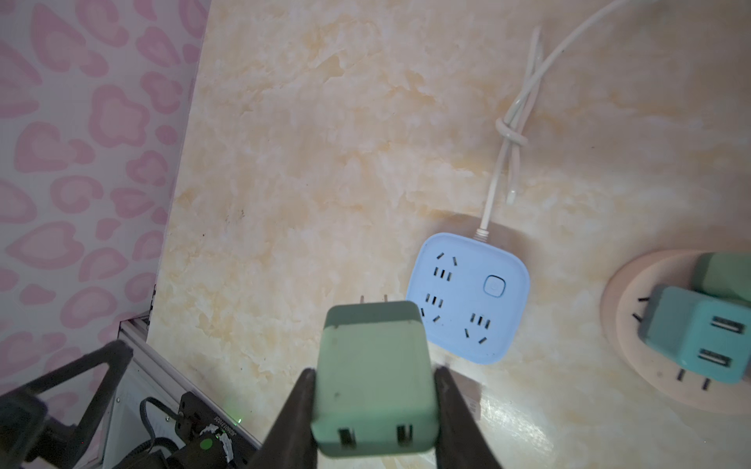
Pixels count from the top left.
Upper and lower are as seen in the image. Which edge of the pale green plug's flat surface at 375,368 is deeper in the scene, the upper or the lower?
the upper edge
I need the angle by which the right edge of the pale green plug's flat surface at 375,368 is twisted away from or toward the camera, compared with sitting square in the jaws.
toward the camera by 4 deg
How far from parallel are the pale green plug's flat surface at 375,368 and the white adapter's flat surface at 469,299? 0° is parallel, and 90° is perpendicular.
59 deg
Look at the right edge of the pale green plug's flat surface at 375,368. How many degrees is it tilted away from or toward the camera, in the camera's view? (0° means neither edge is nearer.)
toward the camera by 4 deg
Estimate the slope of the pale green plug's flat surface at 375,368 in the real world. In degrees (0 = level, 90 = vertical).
59 deg
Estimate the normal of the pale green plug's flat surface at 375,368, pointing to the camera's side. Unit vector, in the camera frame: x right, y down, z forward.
x=-0.06, y=-0.86, z=-0.51
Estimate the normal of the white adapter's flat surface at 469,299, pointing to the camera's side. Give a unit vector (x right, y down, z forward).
x=-0.39, y=-0.02, z=-0.92
